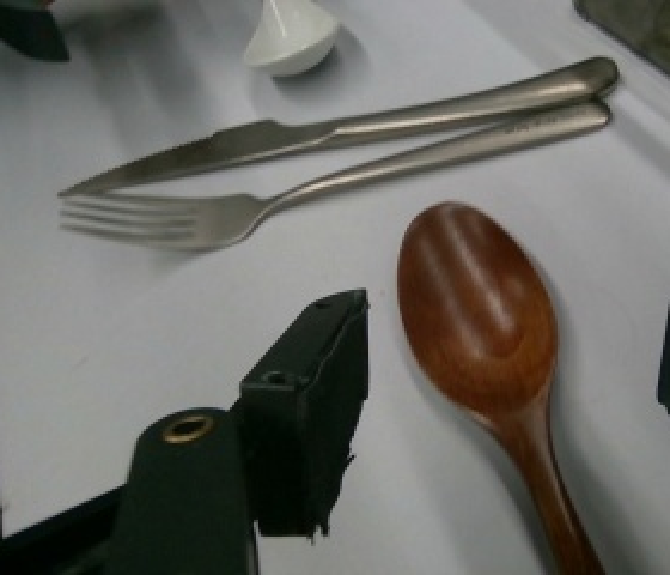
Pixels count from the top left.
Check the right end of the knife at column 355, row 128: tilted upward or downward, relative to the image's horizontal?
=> up
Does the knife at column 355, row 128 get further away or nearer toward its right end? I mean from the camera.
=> nearer
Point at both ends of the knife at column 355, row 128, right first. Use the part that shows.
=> column 617, row 82 and column 55, row 182
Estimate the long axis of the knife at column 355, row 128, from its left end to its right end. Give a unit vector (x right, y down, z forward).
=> (0.91, -0.12, -0.39)
